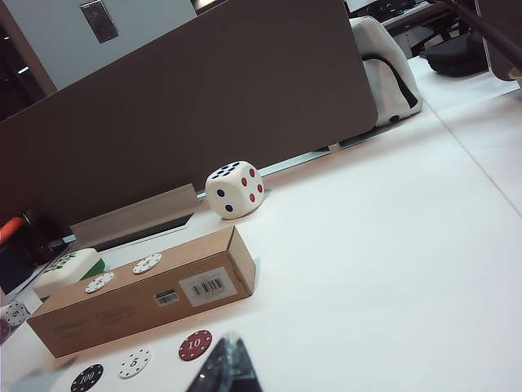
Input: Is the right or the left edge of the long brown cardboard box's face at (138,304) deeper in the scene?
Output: Left.
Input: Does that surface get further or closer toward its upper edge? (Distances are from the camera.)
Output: Closer.
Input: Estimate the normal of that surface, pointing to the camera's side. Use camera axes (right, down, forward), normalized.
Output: x=-0.09, y=0.36, z=-0.93
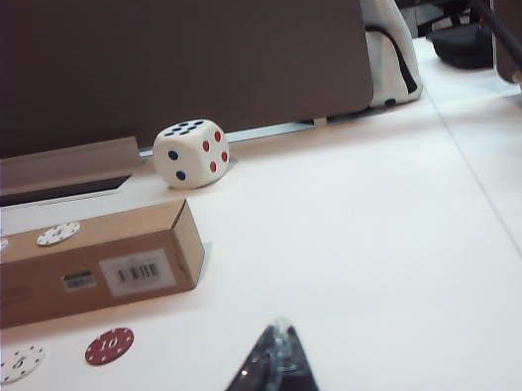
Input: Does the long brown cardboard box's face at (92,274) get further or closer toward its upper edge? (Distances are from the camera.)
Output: Closer.
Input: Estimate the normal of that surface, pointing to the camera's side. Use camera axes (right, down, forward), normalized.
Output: x=-0.06, y=0.41, z=-0.91
